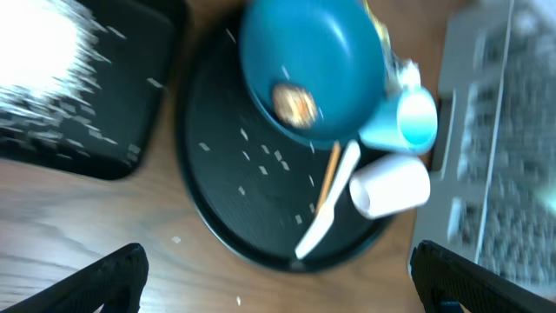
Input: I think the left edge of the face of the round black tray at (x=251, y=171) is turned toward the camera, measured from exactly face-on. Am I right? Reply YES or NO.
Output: YES
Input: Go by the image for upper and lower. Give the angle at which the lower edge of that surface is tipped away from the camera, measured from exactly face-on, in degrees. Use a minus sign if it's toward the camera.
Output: 3
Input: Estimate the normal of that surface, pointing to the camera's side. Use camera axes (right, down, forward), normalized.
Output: (0.45, 0.00, -0.89)
